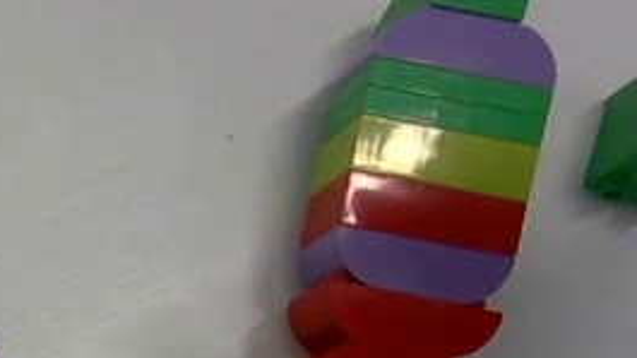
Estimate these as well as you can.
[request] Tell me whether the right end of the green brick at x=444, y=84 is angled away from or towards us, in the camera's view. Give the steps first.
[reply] Ends: right x=553, y=103; left x=344, y=66
Axis, left to right (right, down, forward): (0.92, 0.24, 0.32)
Result: away from us
